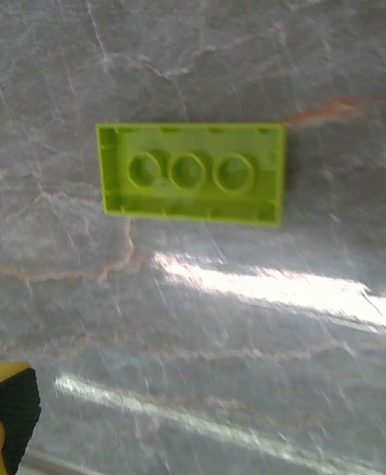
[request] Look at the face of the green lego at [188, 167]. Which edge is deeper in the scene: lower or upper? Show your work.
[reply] Normal (right, down, forward): (-0.36, 0.31, -0.88)
Result: Lower.
